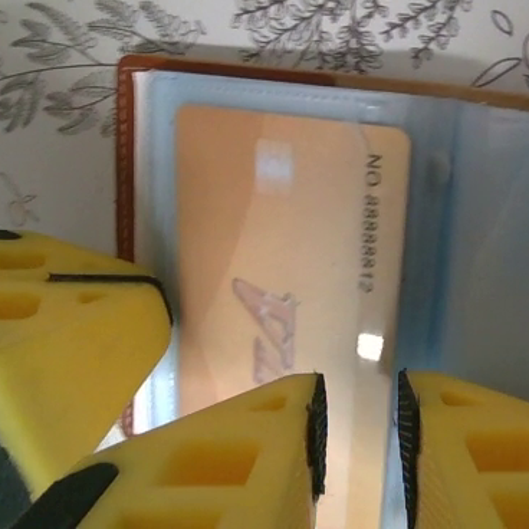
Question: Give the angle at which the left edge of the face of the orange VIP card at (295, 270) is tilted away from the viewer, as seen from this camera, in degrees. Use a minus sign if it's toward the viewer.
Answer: 38

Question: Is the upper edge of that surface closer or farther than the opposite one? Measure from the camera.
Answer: closer

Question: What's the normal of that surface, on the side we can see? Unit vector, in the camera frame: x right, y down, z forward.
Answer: (-0.63, 0.25, -0.73)

